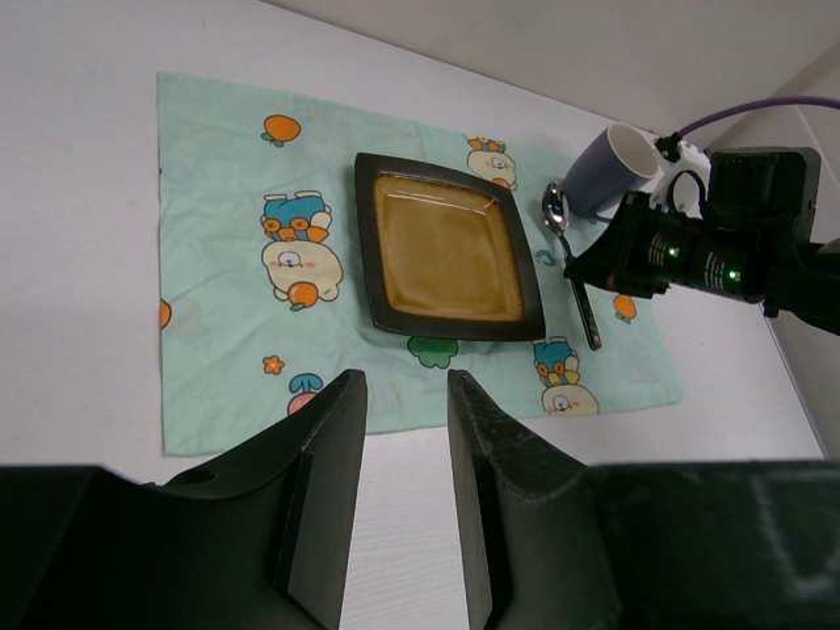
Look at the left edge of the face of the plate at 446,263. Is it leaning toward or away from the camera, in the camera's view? Toward the camera.
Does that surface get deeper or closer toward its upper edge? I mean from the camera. Deeper.
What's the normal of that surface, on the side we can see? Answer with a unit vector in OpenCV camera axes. (0.44, -0.41, -0.80)
